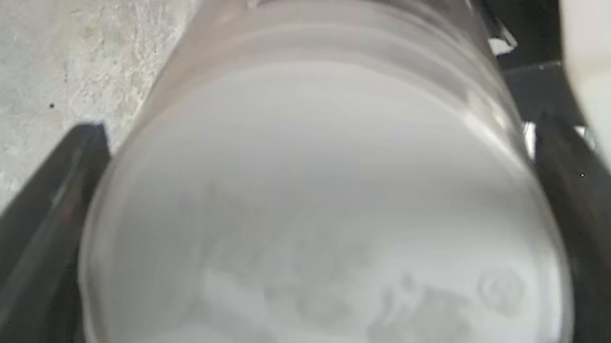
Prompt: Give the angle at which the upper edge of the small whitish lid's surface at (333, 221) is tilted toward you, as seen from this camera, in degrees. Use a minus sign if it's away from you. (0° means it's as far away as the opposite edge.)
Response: 34

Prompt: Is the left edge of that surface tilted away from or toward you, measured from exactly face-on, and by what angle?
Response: 2° away

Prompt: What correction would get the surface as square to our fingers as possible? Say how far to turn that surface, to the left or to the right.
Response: turn it 3° right

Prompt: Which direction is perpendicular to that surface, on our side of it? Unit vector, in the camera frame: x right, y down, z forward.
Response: (-0.07, 0.52, -0.85)

